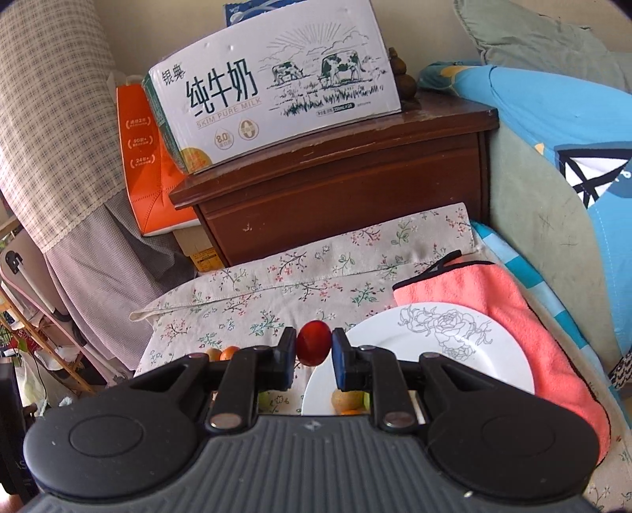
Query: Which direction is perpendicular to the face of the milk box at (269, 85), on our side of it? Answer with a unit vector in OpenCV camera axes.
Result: x=-0.02, y=0.53, z=-0.85
